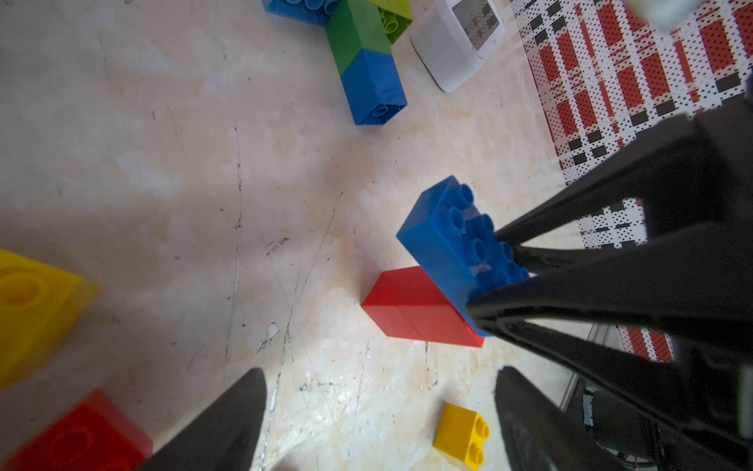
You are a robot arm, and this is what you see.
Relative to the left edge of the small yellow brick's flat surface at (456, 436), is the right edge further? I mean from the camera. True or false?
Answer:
False
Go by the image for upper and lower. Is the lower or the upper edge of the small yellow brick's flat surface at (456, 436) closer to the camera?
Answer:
Lower
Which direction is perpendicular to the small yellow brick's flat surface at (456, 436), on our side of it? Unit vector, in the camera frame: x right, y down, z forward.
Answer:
(-0.63, -0.71, -0.32)
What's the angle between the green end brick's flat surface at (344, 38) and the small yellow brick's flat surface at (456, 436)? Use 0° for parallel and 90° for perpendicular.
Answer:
61°
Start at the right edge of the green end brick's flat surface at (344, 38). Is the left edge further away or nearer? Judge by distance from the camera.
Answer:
Further away
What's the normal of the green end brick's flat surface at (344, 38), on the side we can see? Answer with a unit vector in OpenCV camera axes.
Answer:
(-0.72, 0.25, -0.64)
